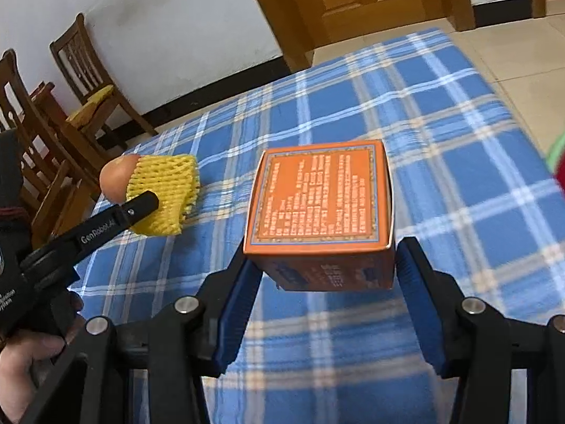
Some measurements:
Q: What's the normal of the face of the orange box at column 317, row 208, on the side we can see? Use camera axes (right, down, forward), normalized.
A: [-0.32, -0.45, -0.84]
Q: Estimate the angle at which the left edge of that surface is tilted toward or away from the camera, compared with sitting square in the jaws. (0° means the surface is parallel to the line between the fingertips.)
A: Away from the camera by 12 degrees.
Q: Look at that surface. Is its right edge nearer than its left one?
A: Yep.
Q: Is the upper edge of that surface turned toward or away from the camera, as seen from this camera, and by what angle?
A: Away from the camera by 28 degrees.
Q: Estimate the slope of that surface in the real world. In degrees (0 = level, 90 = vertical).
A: 12 degrees.
